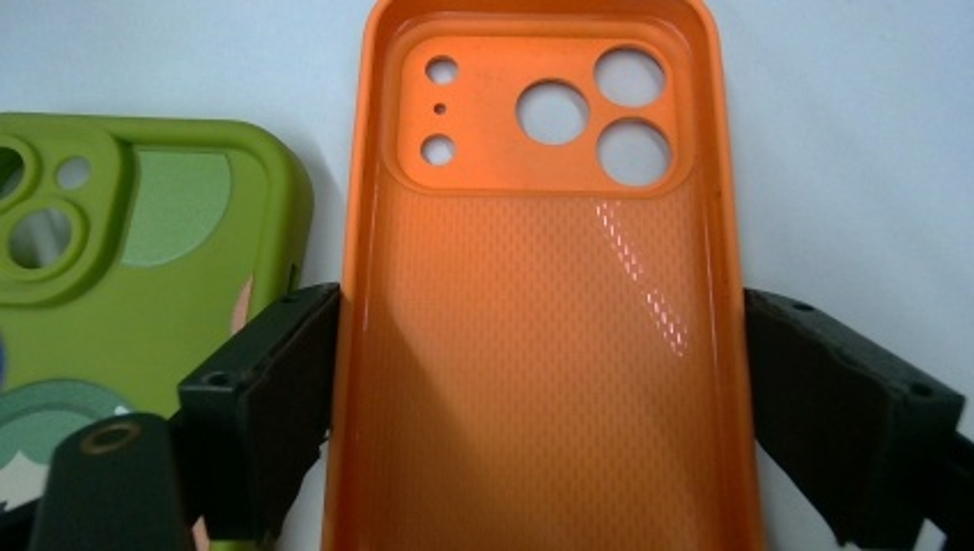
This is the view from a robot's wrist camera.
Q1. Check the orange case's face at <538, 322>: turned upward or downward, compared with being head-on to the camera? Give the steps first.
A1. Normal (right, down, forward): x=-0.02, y=-0.23, z=-0.97
Result: up

